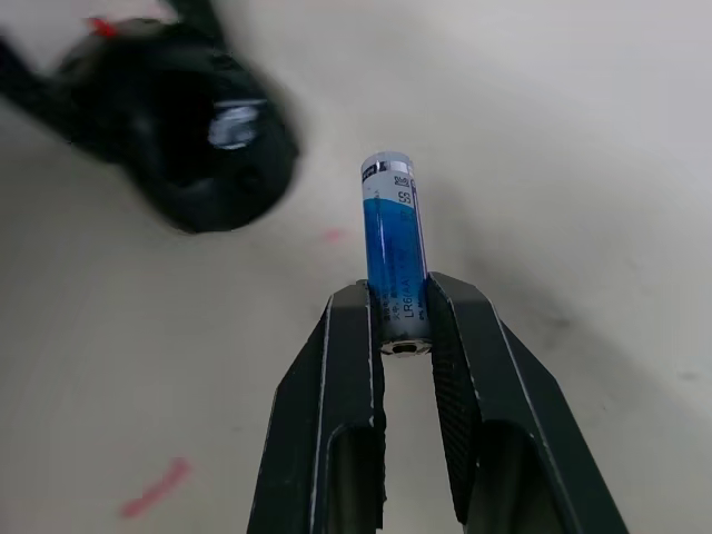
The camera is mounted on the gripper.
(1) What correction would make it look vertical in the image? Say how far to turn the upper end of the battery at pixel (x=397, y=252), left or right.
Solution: Turn it right by 7°.
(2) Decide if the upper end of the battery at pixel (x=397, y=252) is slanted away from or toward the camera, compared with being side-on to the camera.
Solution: Away from the camera.
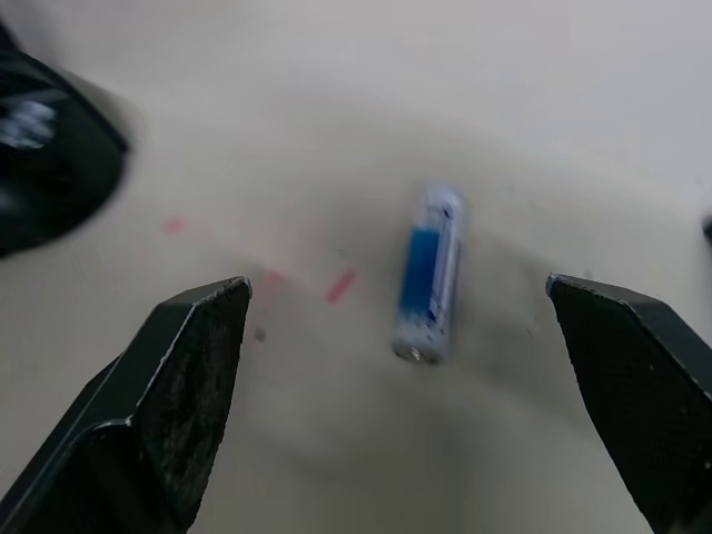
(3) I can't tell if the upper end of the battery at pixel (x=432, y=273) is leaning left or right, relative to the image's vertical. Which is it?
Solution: Right.
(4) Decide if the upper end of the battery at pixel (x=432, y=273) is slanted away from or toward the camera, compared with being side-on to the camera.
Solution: Away from the camera.
